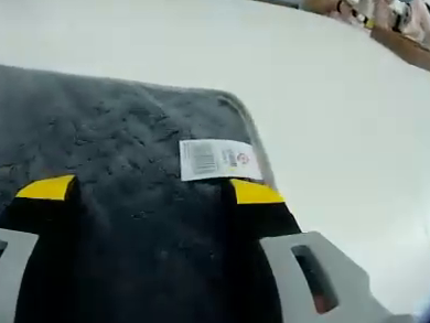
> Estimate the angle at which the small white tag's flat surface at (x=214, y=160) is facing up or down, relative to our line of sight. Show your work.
Normal (right, down, forward): (0.21, -0.65, -0.73)
Result: 42 degrees up
